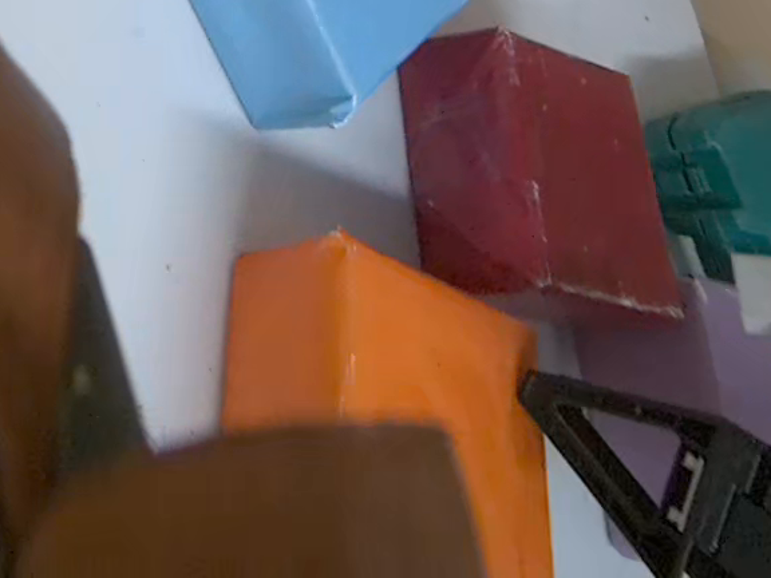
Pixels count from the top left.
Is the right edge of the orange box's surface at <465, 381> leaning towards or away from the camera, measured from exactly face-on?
Away from the camera.
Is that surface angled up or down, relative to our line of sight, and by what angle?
Up by 4°.
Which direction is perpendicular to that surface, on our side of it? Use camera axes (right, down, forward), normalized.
x=0.77, y=-0.07, z=-0.63
